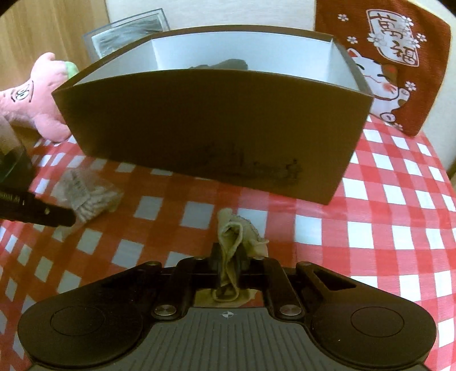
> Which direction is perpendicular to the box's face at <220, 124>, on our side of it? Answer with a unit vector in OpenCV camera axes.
x=-0.31, y=0.76, z=-0.58
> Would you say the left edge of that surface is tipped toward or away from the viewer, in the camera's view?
away
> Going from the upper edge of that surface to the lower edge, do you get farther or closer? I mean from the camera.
farther
